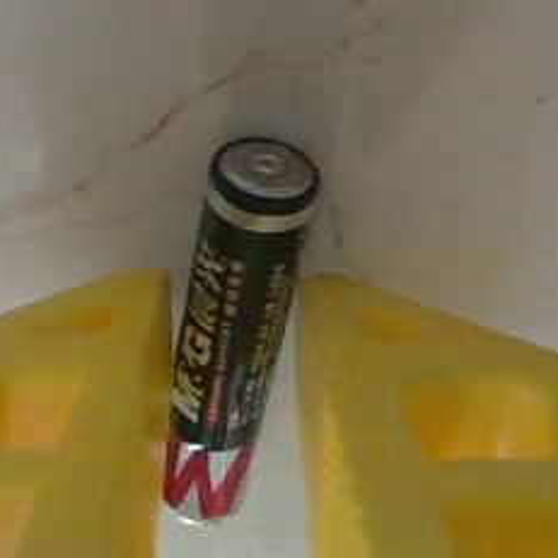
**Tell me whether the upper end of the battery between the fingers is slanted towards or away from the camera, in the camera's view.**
Towards

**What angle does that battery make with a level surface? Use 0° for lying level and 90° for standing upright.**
0 degrees

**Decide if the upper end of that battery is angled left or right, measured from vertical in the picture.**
Right

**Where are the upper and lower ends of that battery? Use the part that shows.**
268,139 and 193,521

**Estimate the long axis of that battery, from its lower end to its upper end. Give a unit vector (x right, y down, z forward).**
(0.17, -0.74, -0.65)

